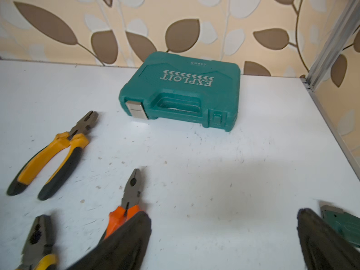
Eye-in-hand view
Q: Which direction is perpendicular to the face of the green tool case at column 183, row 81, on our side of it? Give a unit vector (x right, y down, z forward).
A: [-0.12, -0.61, -0.79]
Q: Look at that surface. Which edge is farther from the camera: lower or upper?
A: The upper edge
